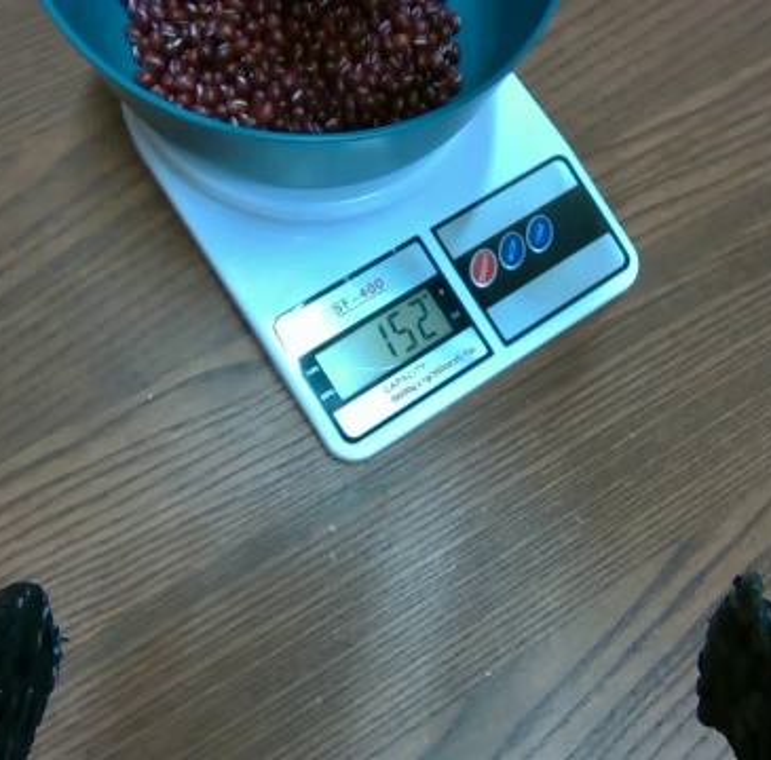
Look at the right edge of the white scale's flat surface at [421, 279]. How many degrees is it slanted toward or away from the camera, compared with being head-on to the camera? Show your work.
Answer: Normal (right, down, forward): [0.14, -0.14, -0.98]
Result: 12° away from the camera
